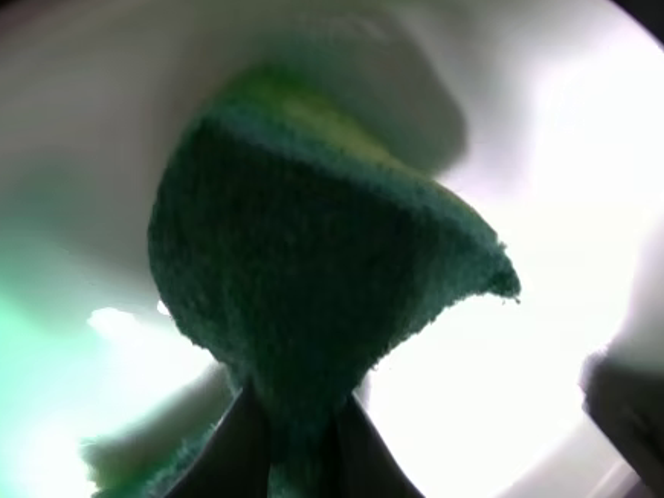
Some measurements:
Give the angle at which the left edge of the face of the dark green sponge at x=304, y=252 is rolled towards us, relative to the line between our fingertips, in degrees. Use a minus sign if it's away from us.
-13
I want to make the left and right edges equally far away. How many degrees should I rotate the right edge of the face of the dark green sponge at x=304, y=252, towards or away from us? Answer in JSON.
{"turn": "away", "degrees": 12}
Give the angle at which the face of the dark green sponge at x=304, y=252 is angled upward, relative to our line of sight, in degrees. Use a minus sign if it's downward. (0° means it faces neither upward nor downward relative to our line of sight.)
1
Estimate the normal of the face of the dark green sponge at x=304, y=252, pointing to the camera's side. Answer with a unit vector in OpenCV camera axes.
[-0.15, -0.02, -0.99]
